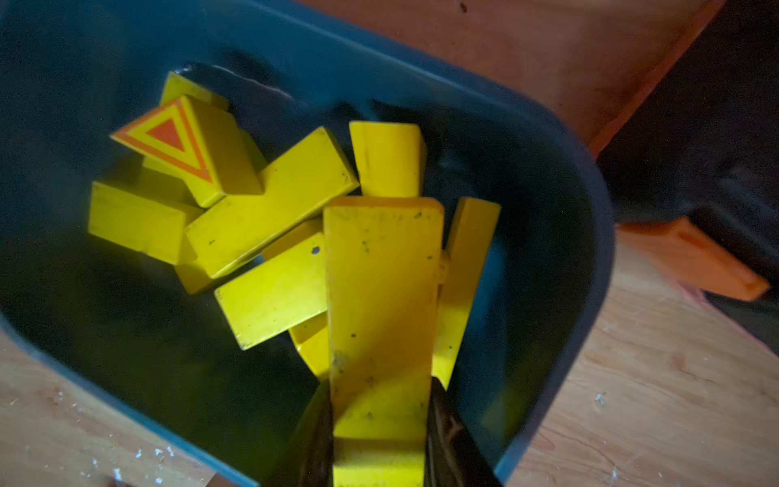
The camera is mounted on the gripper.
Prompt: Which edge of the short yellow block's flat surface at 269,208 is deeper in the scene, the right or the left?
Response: left

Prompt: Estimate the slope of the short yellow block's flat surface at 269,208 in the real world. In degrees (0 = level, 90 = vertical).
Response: 3 deg

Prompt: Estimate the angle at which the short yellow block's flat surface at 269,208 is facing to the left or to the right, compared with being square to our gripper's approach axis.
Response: 11 deg left

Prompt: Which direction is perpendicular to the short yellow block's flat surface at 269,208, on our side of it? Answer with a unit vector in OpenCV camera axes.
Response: x=-0.15, y=0.07, z=-0.99

